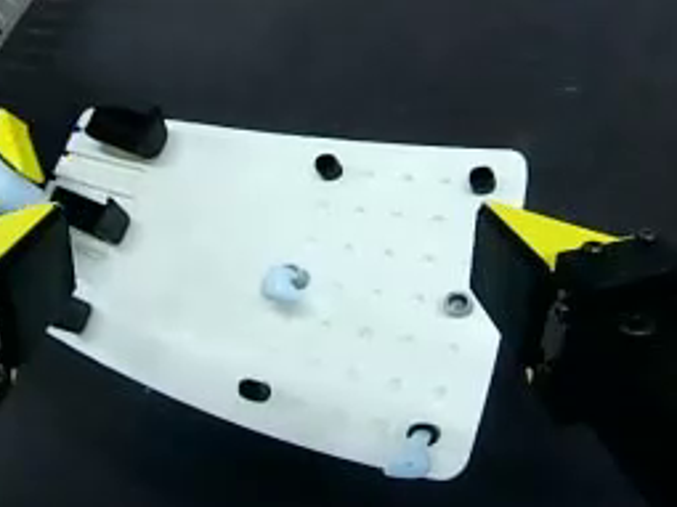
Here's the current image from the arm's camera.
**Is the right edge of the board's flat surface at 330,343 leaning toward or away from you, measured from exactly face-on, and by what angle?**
Toward by 18 deg.

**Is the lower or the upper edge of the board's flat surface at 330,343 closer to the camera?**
Lower.

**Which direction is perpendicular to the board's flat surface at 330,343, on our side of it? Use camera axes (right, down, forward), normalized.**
x=-0.29, y=-0.30, z=-0.91

